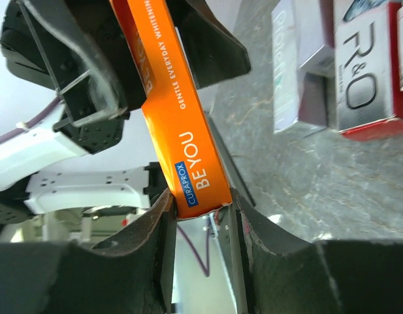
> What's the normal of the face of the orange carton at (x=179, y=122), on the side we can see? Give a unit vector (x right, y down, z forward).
[-0.14, -0.04, -0.99]
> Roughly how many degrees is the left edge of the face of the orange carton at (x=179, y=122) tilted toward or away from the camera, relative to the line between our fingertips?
7° away.
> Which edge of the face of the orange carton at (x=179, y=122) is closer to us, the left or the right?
Right.
